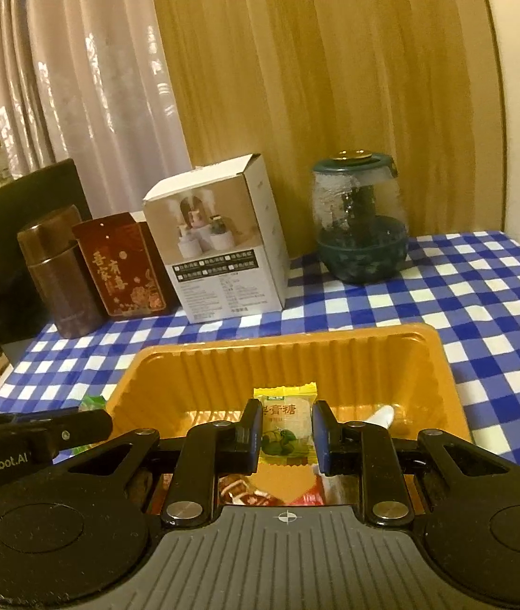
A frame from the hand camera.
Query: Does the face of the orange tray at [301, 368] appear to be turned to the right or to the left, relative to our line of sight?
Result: To the left.
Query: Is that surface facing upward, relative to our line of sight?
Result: No.
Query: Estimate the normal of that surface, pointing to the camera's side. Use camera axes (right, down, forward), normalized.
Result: (-0.25, 0.31, -0.92)
